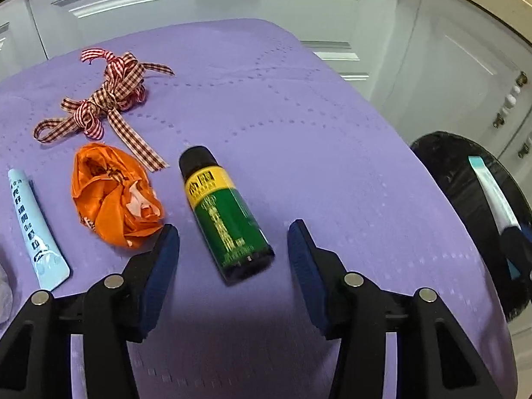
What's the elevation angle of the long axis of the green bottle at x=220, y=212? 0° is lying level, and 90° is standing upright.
0 degrees
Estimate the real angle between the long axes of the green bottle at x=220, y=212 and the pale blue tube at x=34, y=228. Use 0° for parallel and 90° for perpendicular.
18 degrees
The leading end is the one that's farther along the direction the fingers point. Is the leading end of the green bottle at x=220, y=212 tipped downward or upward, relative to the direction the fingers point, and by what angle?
Upward by 35 degrees
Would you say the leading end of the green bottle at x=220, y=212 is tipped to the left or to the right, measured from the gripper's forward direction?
To the left
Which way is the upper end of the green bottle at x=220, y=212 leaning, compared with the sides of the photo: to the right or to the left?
To the left
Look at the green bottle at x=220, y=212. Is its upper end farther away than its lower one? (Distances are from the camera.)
Yes
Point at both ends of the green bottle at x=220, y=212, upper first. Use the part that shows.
x=189, y=148 and x=253, y=275
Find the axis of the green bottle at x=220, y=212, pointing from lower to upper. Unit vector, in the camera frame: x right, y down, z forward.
x=-0.48, y=-0.77, z=0.42
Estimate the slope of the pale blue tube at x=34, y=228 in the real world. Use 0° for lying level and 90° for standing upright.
9 degrees
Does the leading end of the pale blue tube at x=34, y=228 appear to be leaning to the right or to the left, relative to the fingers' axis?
To the left
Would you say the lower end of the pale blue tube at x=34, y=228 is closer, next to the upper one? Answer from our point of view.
Yes
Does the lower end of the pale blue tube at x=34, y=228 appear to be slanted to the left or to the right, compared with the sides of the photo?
To the right
